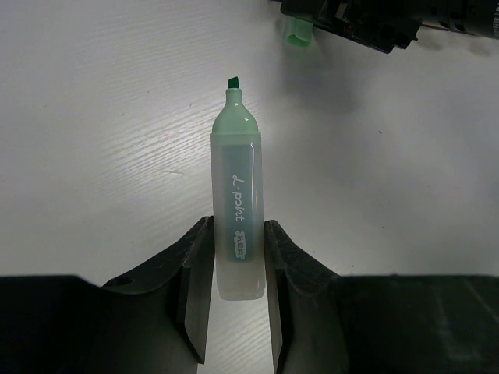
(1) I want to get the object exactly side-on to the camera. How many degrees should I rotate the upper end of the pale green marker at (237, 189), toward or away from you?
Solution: Turn it away from me by 1°
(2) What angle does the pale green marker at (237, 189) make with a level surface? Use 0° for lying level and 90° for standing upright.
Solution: 14°
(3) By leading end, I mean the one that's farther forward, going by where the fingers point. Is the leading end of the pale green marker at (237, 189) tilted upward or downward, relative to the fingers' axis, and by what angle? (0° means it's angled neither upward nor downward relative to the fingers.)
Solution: Upward by 41°
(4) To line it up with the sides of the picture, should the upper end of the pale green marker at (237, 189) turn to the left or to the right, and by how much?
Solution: Turn it to the right by 2°
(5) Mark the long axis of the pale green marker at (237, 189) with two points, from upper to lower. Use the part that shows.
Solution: (232, 77) and (242, 300)
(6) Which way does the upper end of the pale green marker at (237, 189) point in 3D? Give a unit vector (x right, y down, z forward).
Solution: x=-0.04, y=-1.00, z=-0.02
